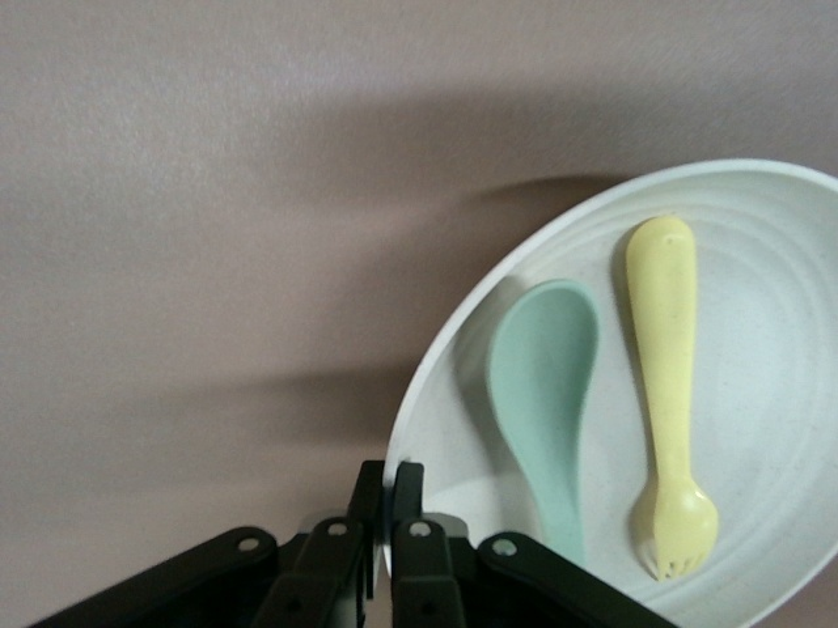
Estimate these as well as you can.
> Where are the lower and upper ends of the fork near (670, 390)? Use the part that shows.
(685, 582) and (655, 217)
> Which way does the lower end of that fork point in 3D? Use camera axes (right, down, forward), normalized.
[0.24, 0.91, 0.33]
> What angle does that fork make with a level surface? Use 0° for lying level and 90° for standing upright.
1 degree
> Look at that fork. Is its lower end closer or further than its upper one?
further
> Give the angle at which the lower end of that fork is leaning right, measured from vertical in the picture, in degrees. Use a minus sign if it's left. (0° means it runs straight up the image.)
5
